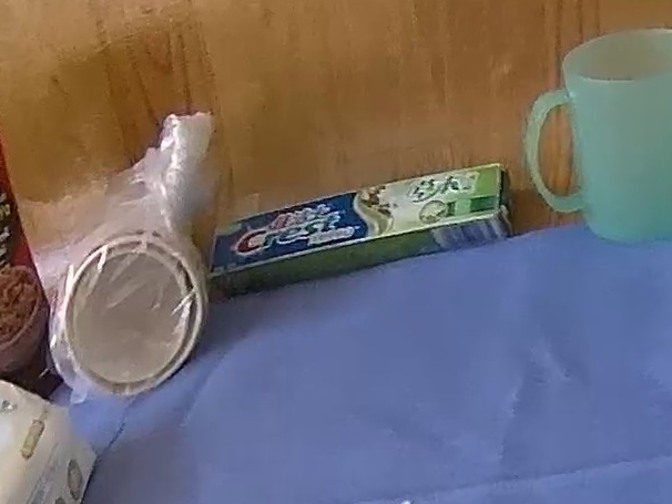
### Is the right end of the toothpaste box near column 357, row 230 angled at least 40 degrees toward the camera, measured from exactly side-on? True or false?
False.

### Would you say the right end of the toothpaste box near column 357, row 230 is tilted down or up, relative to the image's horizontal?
Up.

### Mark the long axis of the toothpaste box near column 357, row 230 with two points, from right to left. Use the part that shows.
column 509, row 202 and column 208, row 266

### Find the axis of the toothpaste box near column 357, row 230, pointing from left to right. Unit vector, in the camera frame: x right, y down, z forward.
[0.91, -0.15, -0.39]

